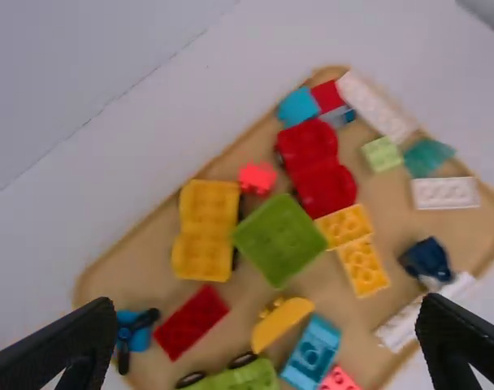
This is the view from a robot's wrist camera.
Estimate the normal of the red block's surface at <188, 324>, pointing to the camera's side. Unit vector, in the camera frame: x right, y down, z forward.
x=-0.06, y=-0.29, z=-0.95
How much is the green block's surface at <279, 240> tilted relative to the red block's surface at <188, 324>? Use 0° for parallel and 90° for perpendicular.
3 degrees
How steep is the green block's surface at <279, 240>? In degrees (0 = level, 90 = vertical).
2 degrees
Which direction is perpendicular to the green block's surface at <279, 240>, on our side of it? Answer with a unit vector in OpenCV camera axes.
x=-0.08, y=-0.24, z=-0.97
